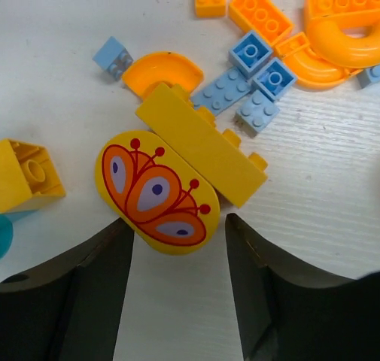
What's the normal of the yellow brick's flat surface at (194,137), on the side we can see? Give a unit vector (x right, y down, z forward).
[-0.07, -0.04, -1.00]

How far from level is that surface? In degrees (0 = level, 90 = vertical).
3 degrees.

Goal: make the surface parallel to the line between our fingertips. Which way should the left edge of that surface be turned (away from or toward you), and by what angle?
Turn it 4 degrees toward me.

